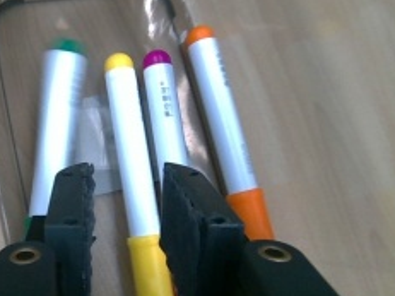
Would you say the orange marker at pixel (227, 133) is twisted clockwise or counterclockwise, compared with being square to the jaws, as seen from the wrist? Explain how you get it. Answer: Ends: upper (196, 26); lower (258, 241)
Axis, lower to upper (right, down, forward): x=-0.26, y=-0.95, z=0.16
Fingers: x=-0.26, y=-0.26, z=0.93
Result: CCW
